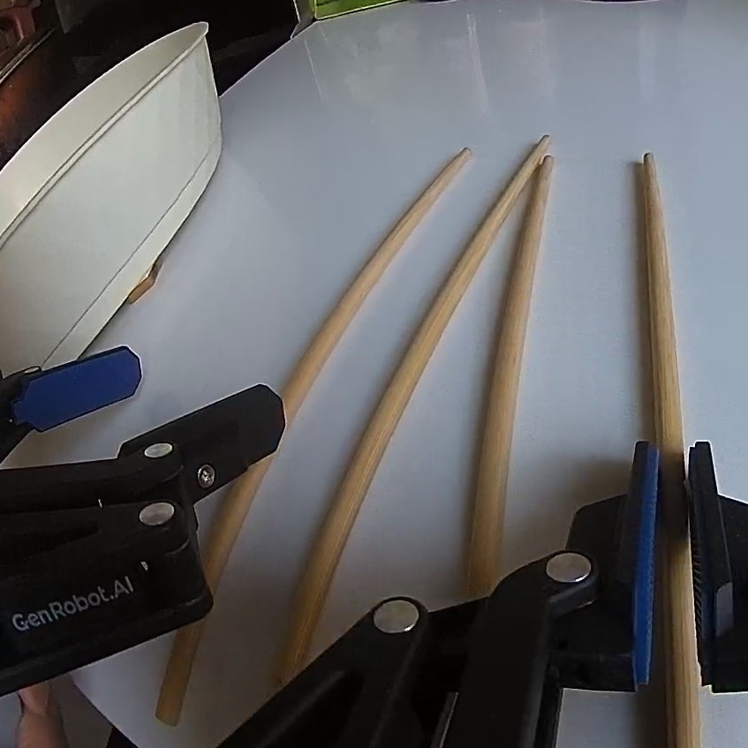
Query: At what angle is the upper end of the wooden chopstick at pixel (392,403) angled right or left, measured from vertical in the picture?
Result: 26° right
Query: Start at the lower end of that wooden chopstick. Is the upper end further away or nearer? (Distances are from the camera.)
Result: further away
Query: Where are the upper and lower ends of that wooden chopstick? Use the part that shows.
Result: (549,138) and (282,685)
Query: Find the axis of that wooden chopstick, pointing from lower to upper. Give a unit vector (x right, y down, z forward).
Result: (0.46, -0.81, 0.37)
